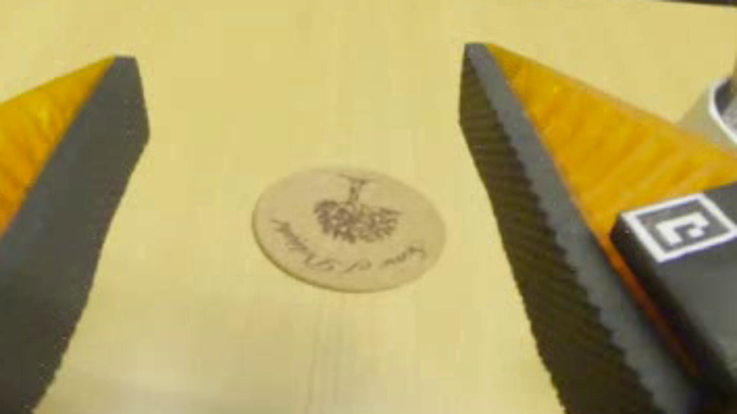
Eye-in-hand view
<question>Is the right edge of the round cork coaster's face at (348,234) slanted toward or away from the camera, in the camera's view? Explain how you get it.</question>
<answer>Normal (right, down, forward): [0.26, -0.53, -0.81]
Result: Away.</answer>
